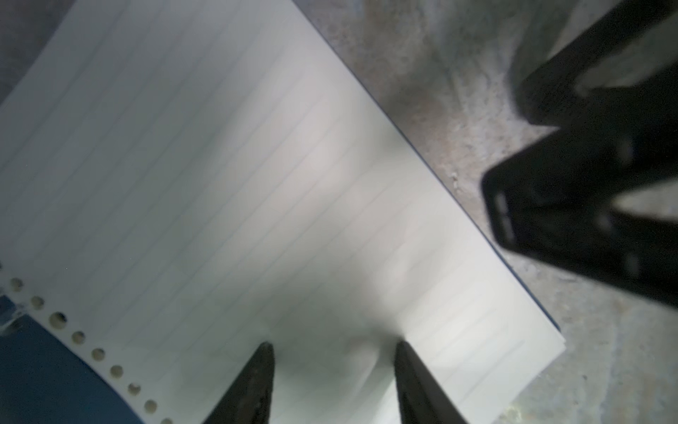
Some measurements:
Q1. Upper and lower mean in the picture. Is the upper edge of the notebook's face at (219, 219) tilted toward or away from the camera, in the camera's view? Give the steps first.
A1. Normal (right, down, forward): x=0.01, y=0.17, z=-0.99
Result: toward

